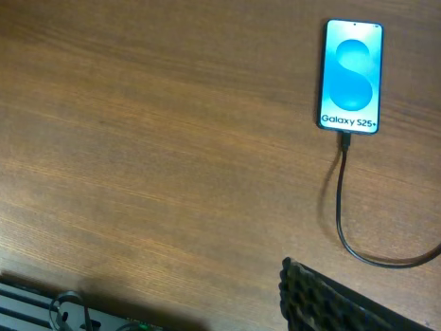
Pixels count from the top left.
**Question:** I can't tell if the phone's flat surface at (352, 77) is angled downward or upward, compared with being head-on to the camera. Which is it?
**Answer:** up

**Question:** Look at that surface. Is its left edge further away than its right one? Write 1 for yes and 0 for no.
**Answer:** 0

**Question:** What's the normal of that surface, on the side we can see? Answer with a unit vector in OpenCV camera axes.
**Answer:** (0.19, -0.16, -0.97)

